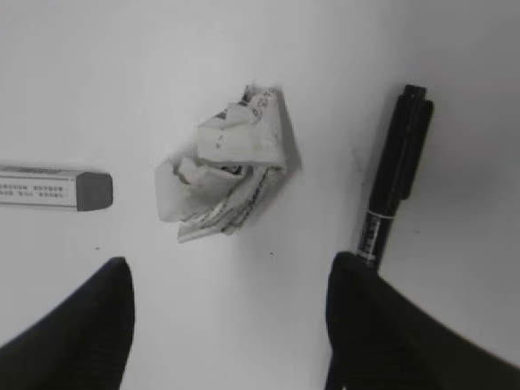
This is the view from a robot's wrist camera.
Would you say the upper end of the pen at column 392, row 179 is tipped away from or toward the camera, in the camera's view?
Toward
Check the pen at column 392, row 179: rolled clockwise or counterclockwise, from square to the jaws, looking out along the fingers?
Clockwise
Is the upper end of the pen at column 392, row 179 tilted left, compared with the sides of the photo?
No
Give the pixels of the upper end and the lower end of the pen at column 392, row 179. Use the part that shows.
column 422, row 87 and column 365, row 266
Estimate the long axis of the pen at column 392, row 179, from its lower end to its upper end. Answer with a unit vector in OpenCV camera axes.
[0.21, -0.94, -0.26]
